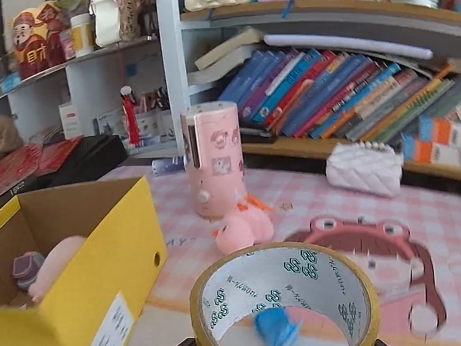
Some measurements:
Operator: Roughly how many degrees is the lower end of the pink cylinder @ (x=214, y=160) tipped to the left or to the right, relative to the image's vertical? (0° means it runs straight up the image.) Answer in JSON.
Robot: {"direction": "right", "degrees": 6}
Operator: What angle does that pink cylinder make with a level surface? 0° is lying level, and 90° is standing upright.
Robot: 88°.
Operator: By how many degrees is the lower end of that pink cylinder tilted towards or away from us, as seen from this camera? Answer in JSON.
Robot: {"direction": "away", "degrees": 20}
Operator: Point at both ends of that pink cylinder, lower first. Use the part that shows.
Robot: (x=221, y=217) and (x=209, y=102)
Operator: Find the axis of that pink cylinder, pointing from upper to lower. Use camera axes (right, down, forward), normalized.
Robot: (0.09, 0.92, 0.37)
